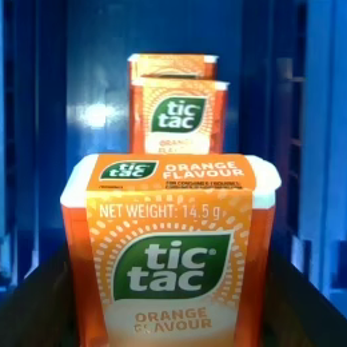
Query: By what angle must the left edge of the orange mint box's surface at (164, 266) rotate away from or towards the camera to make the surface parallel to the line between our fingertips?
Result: Turn it away from the camera by 3 degrees.
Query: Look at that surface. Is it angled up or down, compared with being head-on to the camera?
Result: Down.
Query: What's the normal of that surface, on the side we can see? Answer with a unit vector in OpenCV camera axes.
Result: x=0.01, y=0.41, z=-0.91
